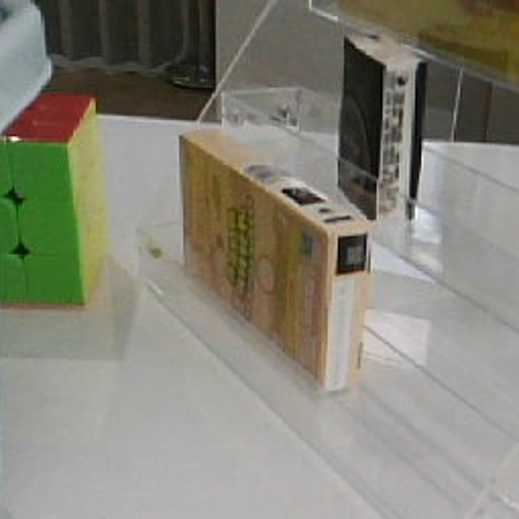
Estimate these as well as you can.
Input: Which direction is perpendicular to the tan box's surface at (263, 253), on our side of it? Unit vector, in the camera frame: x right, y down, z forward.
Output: x=-0.88, y=0.16, z=-0.44
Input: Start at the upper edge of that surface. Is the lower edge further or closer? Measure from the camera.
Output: Further.
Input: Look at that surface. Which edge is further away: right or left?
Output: The left edge.
